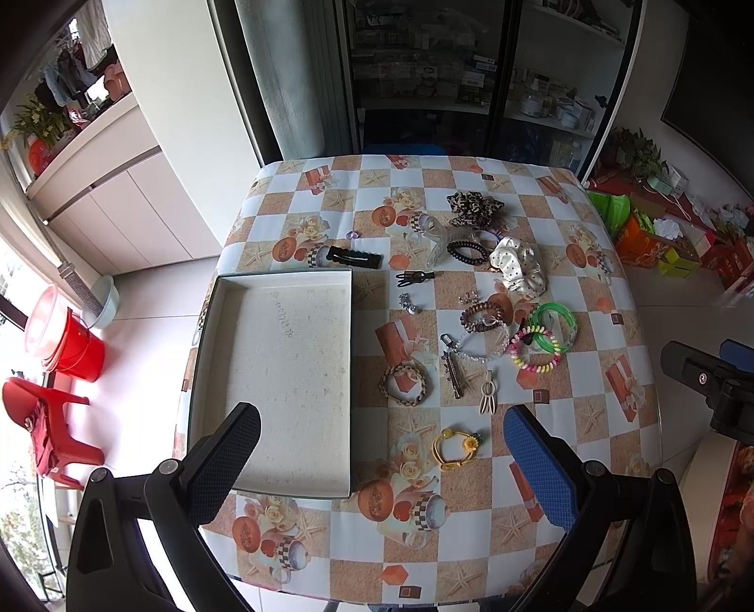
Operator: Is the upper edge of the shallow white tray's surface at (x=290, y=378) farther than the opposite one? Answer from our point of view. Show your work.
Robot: Normal (right, down, forward): [-0.02, -0.47, -0.88]
Result: Yes
